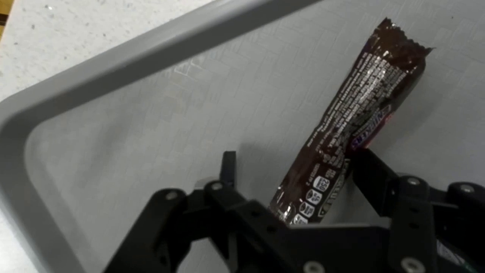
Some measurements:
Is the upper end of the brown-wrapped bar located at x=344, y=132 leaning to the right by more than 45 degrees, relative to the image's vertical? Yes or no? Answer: No
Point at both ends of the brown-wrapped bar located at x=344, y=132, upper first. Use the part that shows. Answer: x=410, y=28 and x=286, y=223
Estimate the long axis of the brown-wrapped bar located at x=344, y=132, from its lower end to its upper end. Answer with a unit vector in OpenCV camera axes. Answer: x=0.45, y=-0.85, z=-0.26
